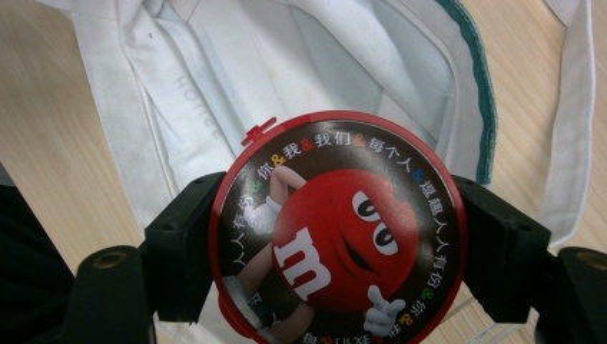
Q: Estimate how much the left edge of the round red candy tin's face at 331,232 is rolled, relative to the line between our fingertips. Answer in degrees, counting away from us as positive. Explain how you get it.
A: Normal (right, down, forward): [-0.01, 0.00, -1.00]
Line between the fingertips: [1.00, 0.01, 0.01]
Result: 1
